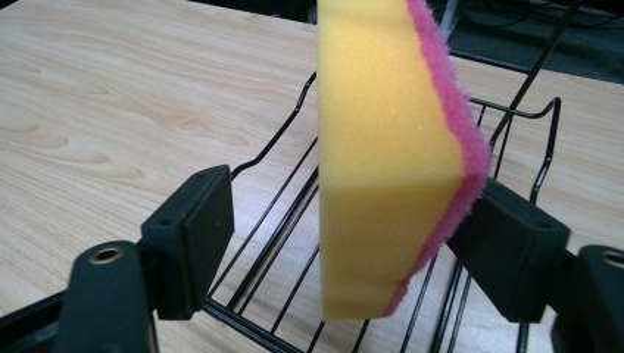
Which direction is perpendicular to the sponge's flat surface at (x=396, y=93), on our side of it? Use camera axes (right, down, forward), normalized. (-0.15, -0.55, -0.82)
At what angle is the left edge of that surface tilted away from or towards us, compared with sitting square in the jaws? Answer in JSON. {"direction": "away", "degrees": 9}
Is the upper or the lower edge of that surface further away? The upper edge.
